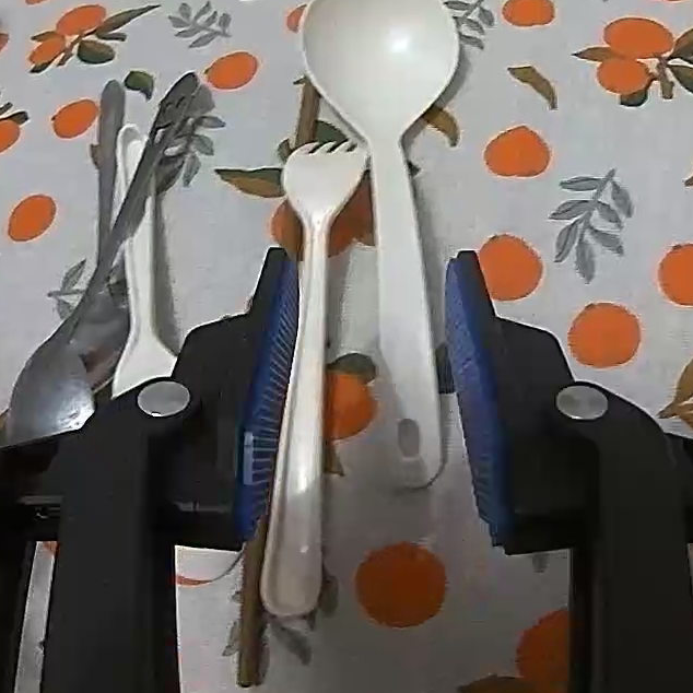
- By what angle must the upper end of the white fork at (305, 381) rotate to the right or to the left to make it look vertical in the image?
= Turn it 4° to the left
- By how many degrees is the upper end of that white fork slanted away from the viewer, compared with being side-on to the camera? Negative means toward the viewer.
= 14
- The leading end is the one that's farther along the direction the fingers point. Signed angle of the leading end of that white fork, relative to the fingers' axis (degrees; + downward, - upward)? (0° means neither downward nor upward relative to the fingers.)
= -40
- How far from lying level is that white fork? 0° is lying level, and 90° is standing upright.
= 9°
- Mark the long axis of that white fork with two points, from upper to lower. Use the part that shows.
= (324, 141) and (292, 617)
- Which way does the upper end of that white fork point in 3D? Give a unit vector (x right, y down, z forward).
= [0.05, -0.96, 0.26]
